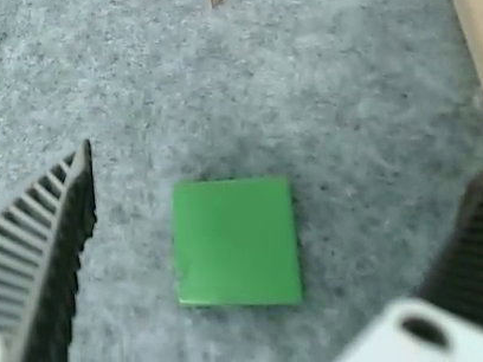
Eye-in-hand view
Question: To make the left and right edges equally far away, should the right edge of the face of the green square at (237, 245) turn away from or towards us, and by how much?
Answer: turn it away from us by 7°

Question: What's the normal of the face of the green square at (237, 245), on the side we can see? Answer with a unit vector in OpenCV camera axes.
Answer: (-0.11, -0.13, -0.99)

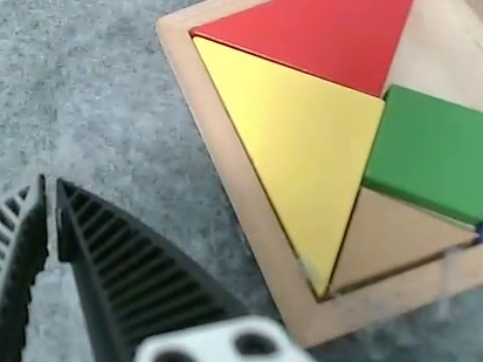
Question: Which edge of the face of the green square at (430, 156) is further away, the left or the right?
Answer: right

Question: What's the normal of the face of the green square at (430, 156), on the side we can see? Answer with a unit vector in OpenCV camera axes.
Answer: (0.10, -0.27, -0.96)

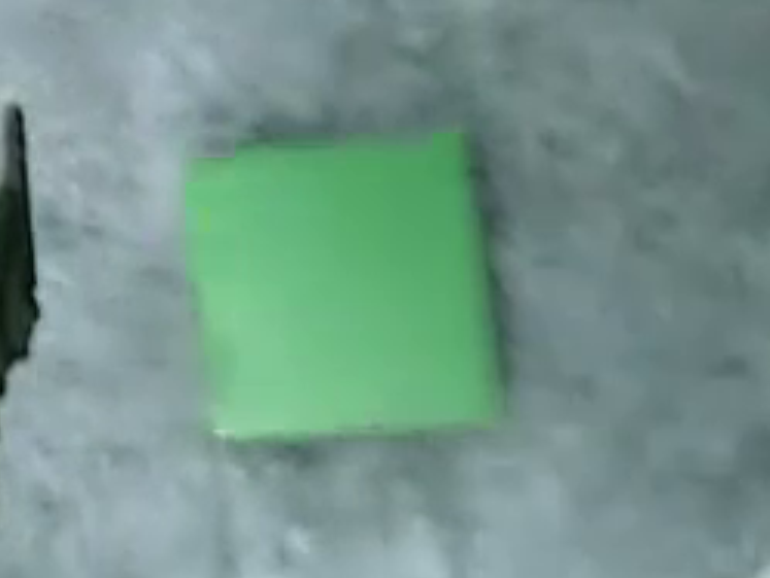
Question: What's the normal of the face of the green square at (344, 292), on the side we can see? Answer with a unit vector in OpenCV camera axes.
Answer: (-0.06, 0.15, -0.99)

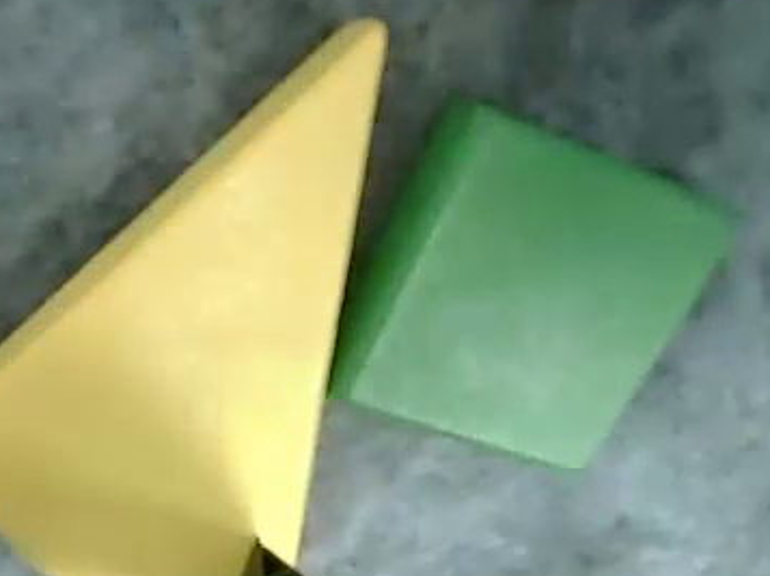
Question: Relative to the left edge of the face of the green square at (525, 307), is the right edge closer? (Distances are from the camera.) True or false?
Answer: false

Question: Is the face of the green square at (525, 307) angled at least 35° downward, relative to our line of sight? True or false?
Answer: false

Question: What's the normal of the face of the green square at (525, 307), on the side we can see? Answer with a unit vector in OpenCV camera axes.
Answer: (0.38, 0.26, -0.89)

